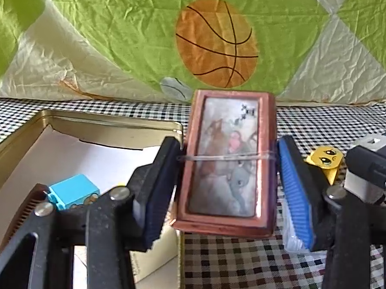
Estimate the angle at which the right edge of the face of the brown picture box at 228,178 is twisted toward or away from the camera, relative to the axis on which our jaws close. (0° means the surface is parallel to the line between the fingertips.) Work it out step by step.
Normal (right, down, forward): x=-0.11, y=-0.48, z=-0.87
Line between the fingertips: x=0.99, y=0.02, z=-0.12
Result: Toward by 1°.
